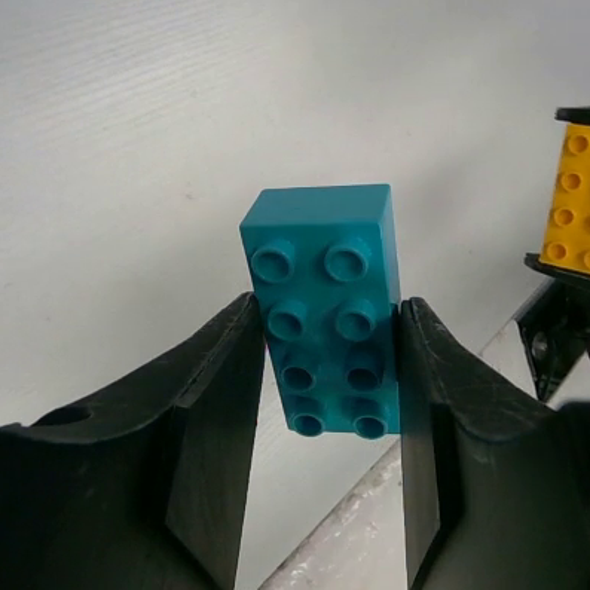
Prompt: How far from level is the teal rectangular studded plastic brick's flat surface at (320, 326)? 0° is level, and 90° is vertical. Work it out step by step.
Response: Normal (right, down, forward): [-0.19, 0.54, -0.82]
Up: [0.59, 0.14, -0.80]
Result: 51 degrees.

